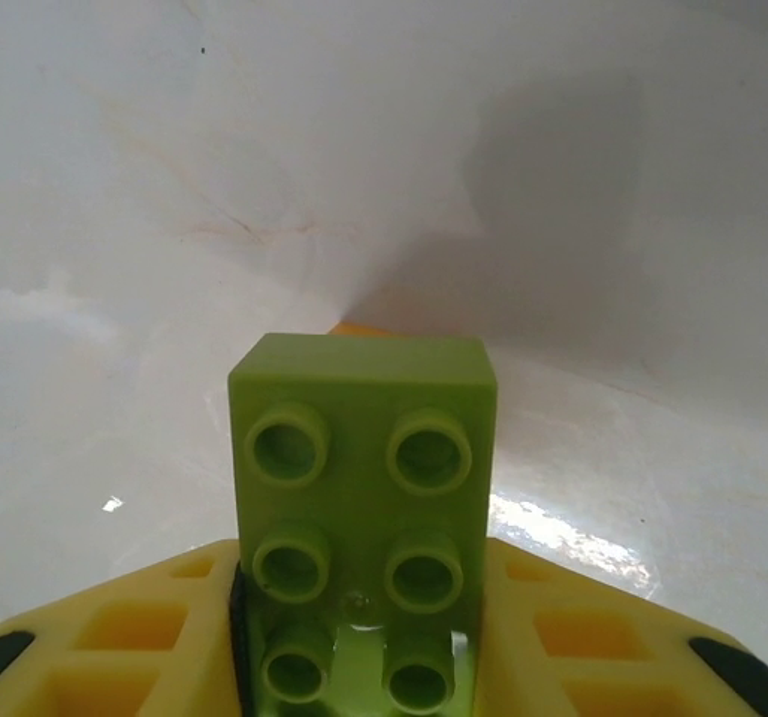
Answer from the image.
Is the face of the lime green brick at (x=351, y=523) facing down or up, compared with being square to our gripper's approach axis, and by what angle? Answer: up by 13°
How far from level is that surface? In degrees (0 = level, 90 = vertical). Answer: 13°
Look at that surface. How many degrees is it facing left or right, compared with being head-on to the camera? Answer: left by 6°
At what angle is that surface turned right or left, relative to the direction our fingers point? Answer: left by 5°
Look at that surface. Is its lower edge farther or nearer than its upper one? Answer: farther
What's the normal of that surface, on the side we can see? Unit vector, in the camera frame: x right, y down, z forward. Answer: (-0.05, 0.23, -0.97)
